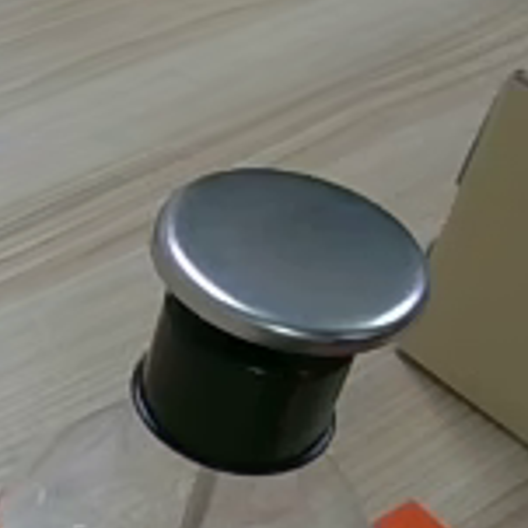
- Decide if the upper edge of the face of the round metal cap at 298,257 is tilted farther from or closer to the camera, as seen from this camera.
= Farther from the camera
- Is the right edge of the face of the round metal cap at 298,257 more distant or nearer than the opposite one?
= More distant
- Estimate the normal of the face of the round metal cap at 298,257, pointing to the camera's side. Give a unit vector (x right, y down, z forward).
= (0.25, -0.76, -0.59)
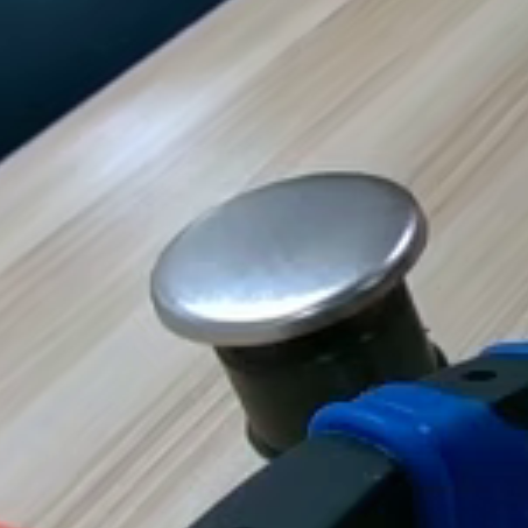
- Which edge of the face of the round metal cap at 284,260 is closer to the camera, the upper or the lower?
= The lower edge
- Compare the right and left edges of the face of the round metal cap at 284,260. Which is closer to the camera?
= The right edge
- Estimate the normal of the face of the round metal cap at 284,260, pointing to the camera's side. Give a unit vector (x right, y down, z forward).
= (-0.33, -0.78, -0.54)
